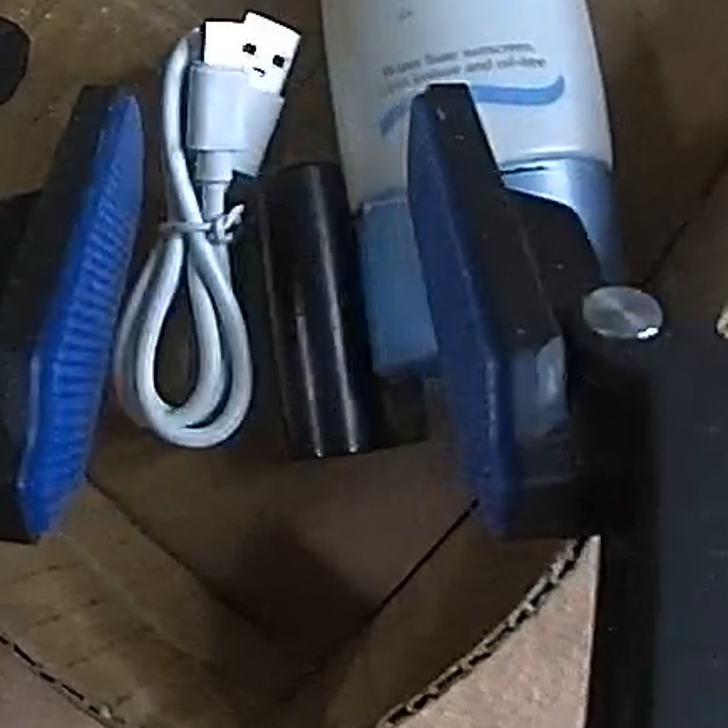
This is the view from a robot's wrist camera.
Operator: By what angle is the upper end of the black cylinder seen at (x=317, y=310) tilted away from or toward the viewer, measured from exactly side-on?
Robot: 6 degrees away from the viewer.
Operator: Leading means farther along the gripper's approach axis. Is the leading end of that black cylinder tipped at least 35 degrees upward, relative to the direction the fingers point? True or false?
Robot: True.
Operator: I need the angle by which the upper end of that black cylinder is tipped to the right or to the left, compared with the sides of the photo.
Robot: 7 degrees to the left.
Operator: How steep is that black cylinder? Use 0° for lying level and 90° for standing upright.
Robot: 2 degrees.
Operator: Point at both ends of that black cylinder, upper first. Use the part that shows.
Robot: (x=299, y=162) and (x=335, y=457)
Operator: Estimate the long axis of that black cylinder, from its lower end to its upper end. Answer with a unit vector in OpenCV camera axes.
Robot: (-0.13, -0.99, 0.04)
